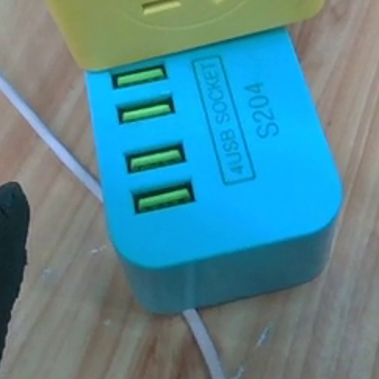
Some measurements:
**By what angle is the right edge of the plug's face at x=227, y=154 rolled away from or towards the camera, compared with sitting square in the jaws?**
towards by 4°

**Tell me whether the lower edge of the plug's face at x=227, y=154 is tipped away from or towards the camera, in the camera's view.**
towards

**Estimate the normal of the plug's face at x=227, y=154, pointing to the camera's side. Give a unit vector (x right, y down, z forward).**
x=-0.10, y=-0.39, z=-0.91

